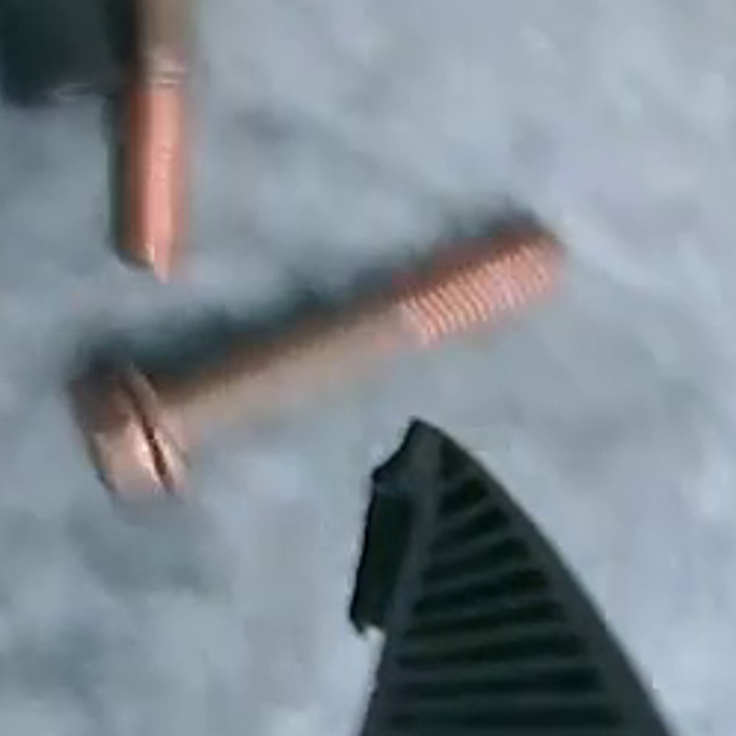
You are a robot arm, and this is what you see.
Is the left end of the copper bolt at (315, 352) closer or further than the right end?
Closer.
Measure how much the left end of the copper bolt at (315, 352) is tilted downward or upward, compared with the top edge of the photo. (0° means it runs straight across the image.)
23° down.
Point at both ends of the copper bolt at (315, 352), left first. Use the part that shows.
(88, 447) and (562, 248)
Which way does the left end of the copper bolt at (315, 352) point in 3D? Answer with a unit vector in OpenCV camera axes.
[-0.85, 0.39, -0.36]
